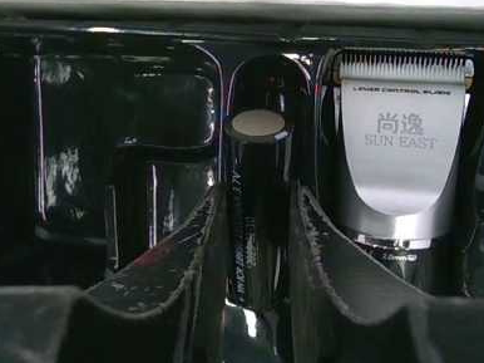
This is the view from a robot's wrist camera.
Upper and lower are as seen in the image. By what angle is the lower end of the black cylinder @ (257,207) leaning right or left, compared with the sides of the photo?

0°

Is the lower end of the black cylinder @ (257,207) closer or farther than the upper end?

farther

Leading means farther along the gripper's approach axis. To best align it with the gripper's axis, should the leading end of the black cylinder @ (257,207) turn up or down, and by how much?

turn it 66° down

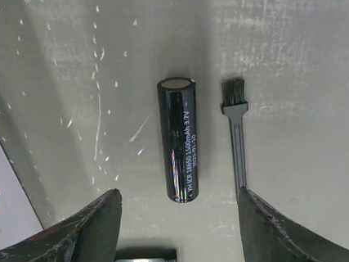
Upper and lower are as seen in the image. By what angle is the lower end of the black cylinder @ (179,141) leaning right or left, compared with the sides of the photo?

4° right

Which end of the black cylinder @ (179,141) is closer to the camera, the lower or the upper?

the upper end

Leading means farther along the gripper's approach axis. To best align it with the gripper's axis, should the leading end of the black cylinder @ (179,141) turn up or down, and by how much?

turn it 72° down

